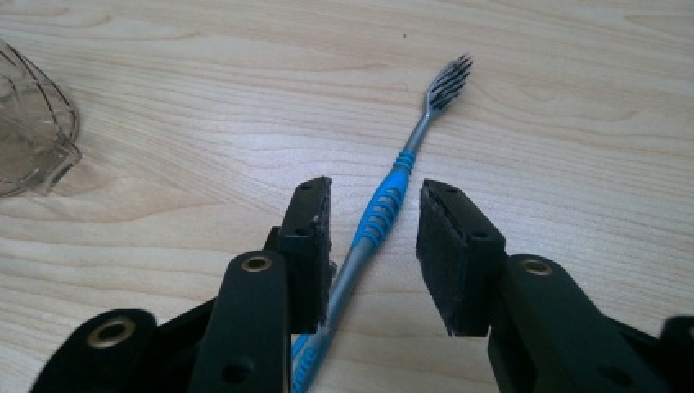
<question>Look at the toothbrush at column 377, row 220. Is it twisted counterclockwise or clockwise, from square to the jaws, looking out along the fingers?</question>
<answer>CW.</answer>
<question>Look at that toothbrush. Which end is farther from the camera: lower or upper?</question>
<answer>Upper.</answer>
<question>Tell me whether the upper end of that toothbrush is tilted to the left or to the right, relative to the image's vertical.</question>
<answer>Right.</answer>
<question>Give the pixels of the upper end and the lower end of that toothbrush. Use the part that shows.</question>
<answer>column 459, row 52 and column 293, row 391</answer>
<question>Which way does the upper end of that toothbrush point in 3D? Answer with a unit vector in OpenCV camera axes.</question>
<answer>x=0.45, y=-0.84, z=0.29</answer>
